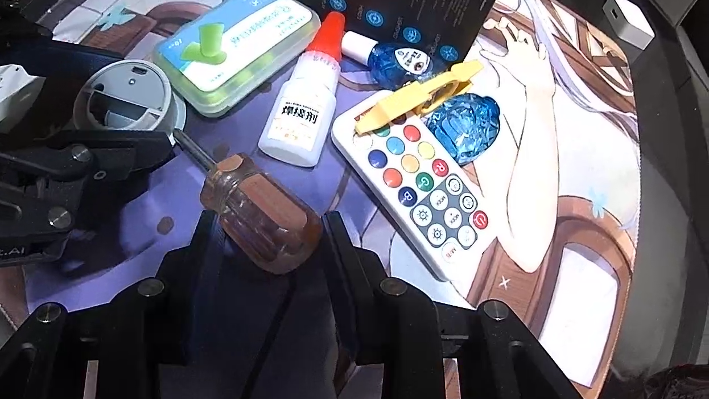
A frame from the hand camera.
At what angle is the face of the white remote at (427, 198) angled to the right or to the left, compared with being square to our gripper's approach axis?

2° to the right

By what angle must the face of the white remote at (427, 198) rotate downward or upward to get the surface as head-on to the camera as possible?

Turn it 18° downward

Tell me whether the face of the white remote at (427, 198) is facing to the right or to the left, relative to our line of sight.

To the right

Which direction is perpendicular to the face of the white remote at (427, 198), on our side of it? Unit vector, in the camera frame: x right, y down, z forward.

[0.26, -0.27, -0.93]

